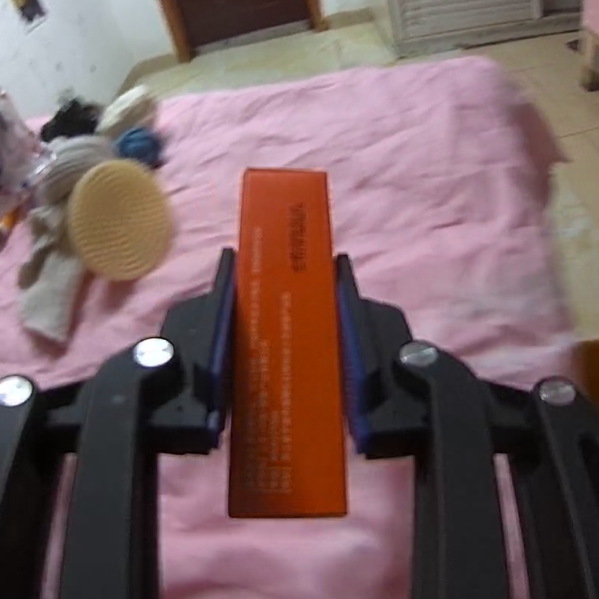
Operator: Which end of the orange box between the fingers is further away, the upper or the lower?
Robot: the upper end
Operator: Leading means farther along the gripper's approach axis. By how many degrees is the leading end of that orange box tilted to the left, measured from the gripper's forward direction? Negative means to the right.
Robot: 0
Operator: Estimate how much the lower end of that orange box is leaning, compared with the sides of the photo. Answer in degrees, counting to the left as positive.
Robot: 0
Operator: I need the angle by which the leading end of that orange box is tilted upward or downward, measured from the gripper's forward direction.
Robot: upward by 33 degrees
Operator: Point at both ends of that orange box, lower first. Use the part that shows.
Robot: (285,518) and (285,169)
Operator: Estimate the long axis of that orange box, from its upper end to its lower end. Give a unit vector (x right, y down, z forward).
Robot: (0.02, 0.91, -0.42)
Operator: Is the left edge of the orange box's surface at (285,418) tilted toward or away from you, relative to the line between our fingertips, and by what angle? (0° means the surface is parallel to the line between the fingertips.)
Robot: toward me by 2 degrees
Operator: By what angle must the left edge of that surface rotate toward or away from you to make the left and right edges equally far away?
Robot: turn it away from me by 3 degrees
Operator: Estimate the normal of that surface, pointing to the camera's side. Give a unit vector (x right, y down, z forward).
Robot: (0.07, -0.39, -0.92)
